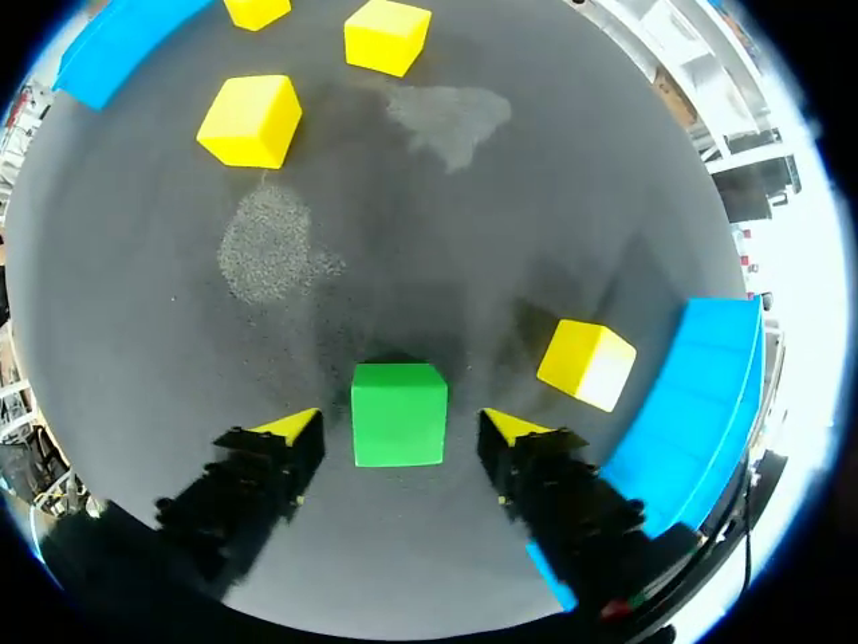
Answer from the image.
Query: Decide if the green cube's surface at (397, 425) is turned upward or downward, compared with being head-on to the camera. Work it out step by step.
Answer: Normal (right, down, forward): x=0.15, y=0.11, z=-0.98
Result: Down
